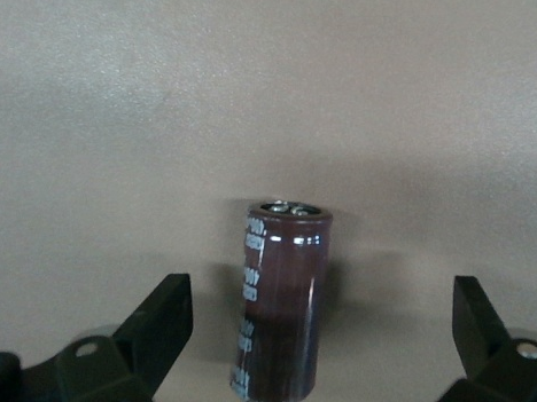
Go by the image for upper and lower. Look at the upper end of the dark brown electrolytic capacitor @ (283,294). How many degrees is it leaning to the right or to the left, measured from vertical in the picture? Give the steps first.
Ends: upper (290,201); lower (275,401)
Result: 4 degrees to the right

